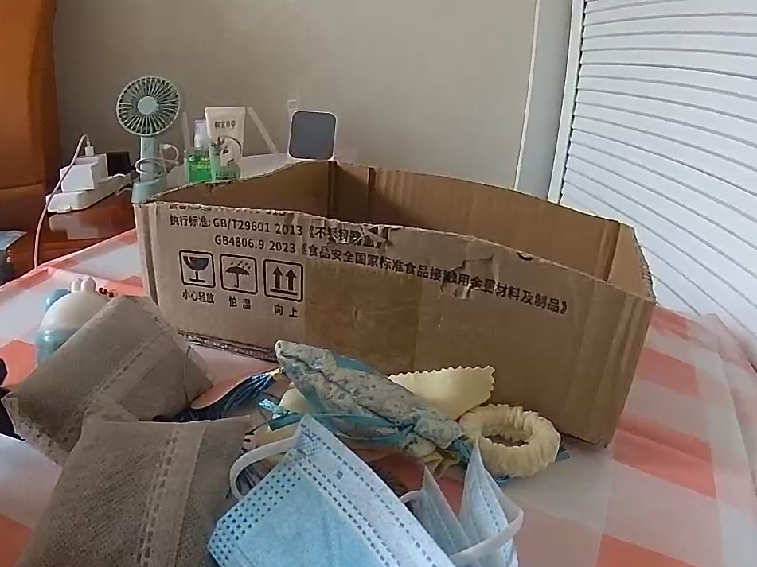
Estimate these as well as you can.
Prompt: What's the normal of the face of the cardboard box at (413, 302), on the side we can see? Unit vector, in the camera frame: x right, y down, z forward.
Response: (-0.32, 0.27, -0.91)

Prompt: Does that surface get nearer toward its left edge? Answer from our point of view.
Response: no

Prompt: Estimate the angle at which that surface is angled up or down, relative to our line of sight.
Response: 18° down

